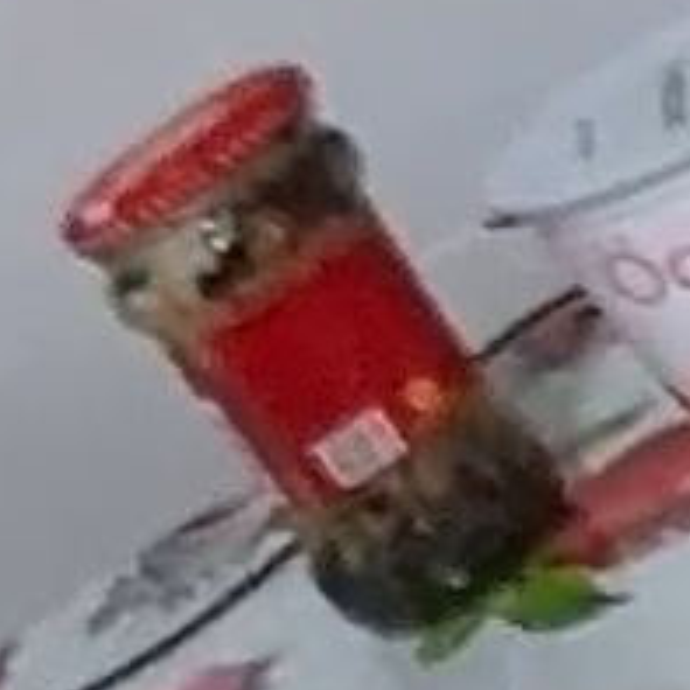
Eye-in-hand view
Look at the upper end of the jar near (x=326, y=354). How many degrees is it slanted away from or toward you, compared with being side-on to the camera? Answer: toward by 16 deg
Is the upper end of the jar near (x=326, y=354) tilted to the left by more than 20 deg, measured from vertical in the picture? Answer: yep
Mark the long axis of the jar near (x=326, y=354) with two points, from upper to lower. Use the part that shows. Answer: (x=175, y=116) and (x=481, y=594)
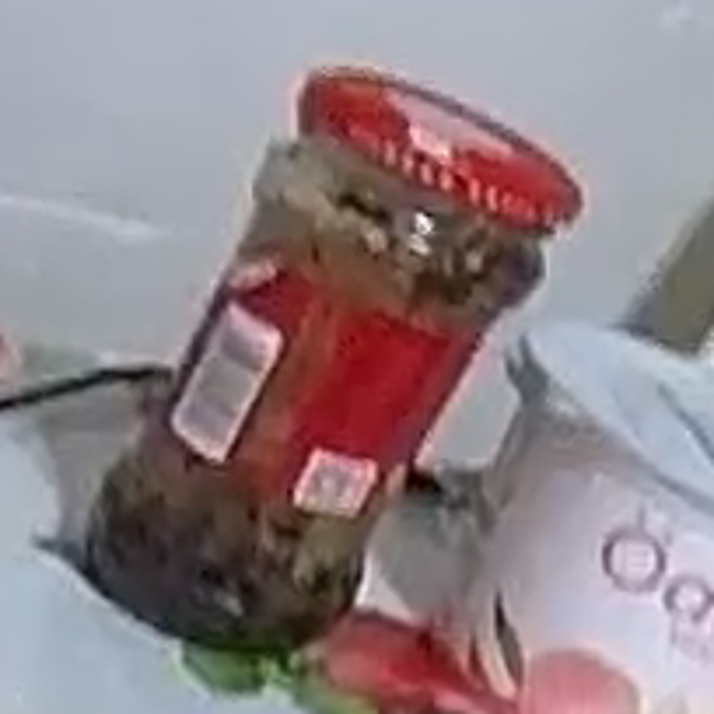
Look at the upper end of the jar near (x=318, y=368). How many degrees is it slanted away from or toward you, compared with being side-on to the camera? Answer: toward by 18 deg
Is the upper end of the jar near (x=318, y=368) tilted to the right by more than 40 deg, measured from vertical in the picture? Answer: nope
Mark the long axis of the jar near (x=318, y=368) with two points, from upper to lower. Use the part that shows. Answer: (x=467, y=108) and (x=177, y=636)
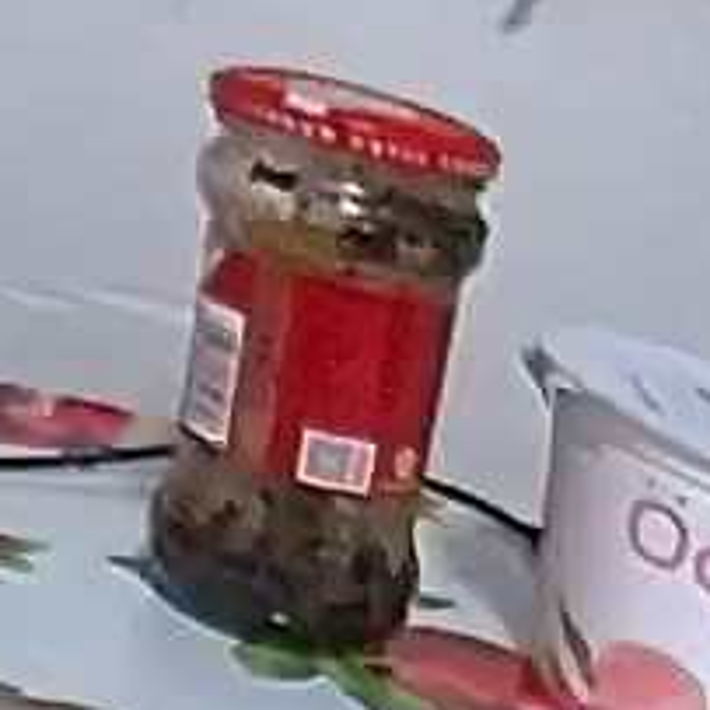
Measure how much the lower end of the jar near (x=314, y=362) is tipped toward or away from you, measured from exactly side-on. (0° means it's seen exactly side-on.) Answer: away by 14 deg
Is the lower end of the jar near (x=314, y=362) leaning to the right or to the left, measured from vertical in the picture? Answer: left
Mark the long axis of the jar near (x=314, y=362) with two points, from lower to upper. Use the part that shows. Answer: (x=260, y=640) and (x=359, y=86)
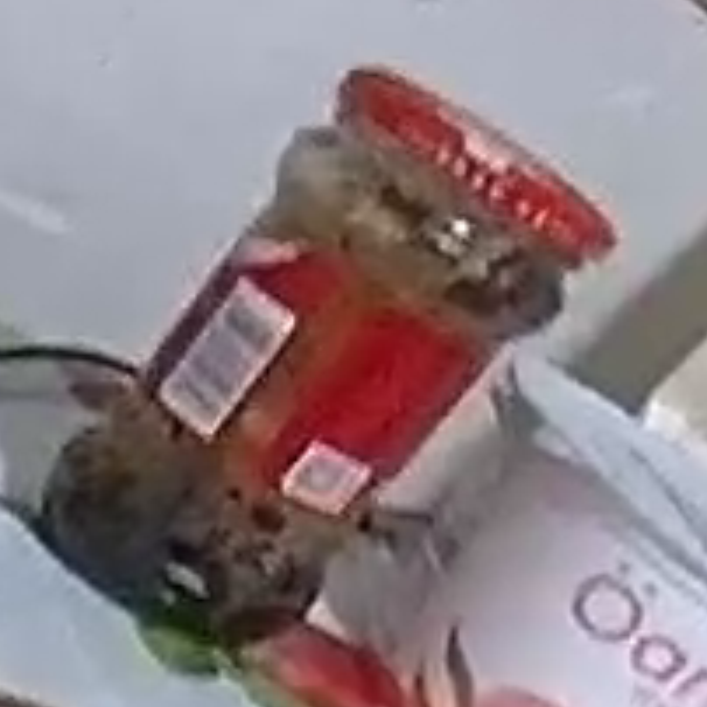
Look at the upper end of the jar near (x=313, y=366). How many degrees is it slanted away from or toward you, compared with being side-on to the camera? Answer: toward by 12 deg
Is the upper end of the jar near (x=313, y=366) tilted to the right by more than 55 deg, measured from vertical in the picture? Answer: nope
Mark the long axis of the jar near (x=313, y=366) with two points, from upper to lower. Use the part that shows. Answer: (x=508, y=136) and (x=125, y=606)
